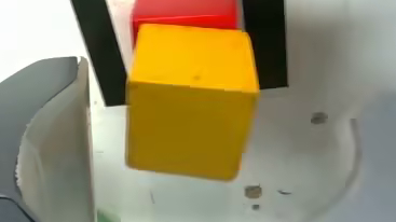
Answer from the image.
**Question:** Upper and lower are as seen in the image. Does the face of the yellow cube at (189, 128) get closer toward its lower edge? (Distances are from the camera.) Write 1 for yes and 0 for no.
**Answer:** 0

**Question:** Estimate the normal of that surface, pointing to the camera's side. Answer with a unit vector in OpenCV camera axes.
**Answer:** (-0.01, 0.58, -0.82)

